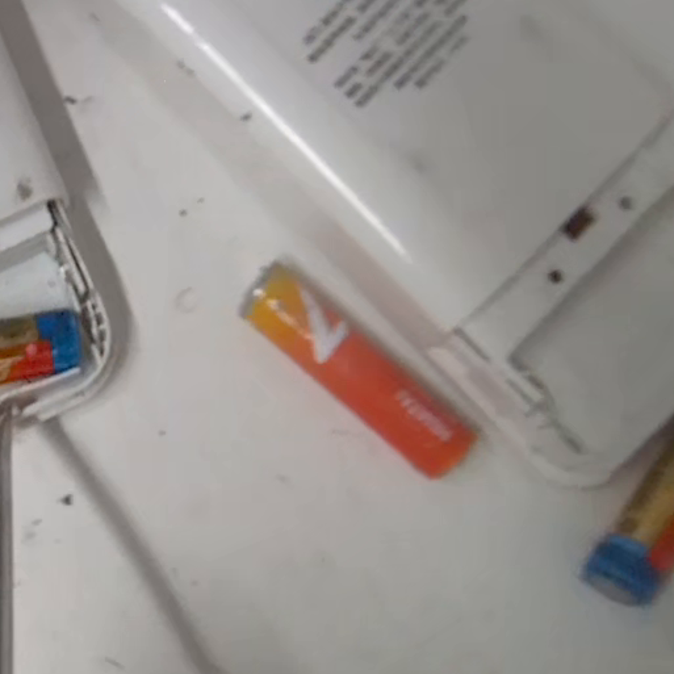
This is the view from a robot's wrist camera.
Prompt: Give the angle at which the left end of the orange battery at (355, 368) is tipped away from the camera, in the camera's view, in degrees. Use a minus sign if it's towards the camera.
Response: -7

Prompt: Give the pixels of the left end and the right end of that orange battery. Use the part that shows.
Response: (257, 279) and (459, 463)

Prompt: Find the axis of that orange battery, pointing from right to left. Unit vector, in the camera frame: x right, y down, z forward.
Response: [-0.74, -0.67, -0.08]

